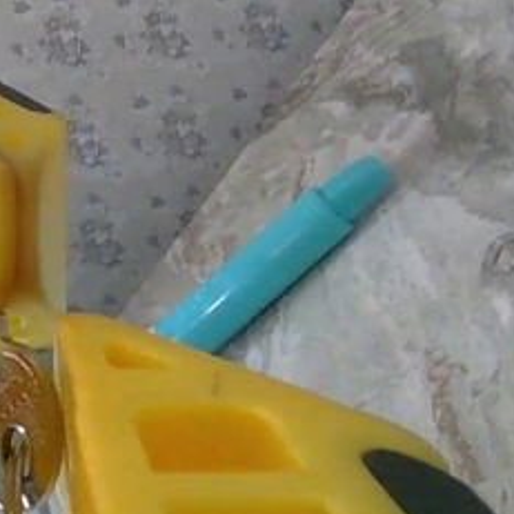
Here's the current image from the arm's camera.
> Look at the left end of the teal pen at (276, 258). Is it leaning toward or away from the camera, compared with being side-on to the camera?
Away
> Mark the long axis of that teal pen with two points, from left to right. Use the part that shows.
(172, 351) and (382, 163)
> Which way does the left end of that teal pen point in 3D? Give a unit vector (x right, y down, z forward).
(-0.72, 0.66, 0.19)
